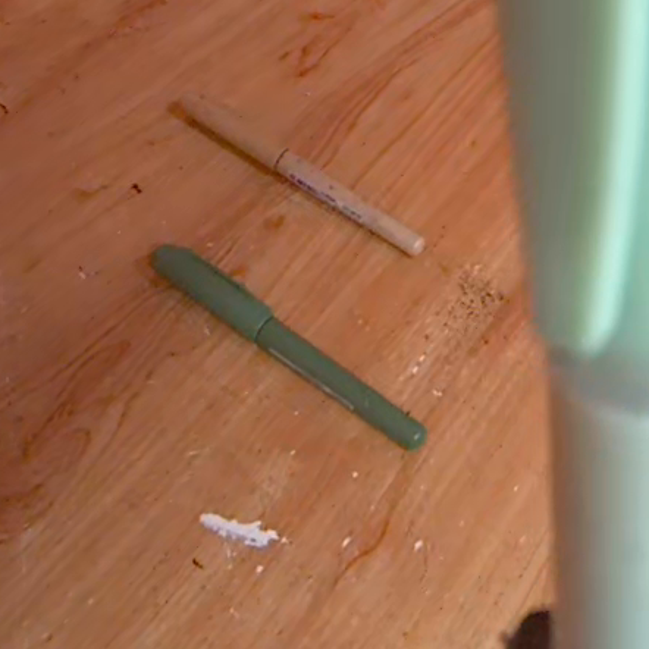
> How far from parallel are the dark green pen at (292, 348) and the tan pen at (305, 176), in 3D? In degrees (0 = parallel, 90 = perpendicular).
3 deg
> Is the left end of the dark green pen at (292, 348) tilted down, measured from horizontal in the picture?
nope
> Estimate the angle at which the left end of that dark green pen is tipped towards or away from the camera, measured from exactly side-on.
away by 17 deg
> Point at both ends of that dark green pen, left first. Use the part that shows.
(157, 249) and (422, 444)
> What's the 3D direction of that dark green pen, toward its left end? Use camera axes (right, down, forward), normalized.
[-0.79, -0.55, 0.28]
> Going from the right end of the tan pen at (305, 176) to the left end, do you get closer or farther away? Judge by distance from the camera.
farther away
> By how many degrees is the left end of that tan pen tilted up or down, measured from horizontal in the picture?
up by 32 deg
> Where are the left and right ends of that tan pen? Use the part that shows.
(180, 99) and (423, 250)
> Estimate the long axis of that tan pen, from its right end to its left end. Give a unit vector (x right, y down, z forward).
[-0.81, -0.51, 0.30]
